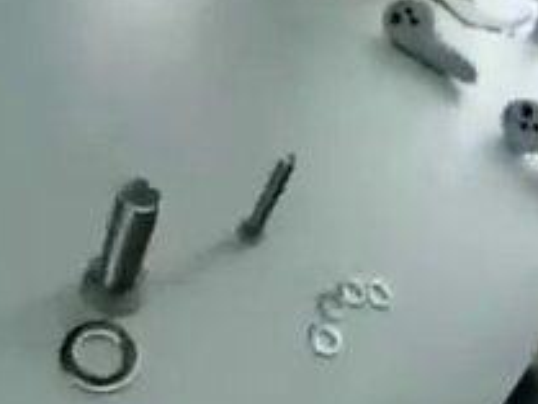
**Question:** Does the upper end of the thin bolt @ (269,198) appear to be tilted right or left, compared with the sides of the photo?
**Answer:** Right.

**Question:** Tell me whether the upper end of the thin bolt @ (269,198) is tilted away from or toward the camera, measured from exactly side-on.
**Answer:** Toward.

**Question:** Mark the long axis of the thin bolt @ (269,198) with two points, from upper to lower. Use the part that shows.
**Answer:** (292,154) and (245,241)

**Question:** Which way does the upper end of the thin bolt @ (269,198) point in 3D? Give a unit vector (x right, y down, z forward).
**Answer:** [0.37, -0.66, -0.66]

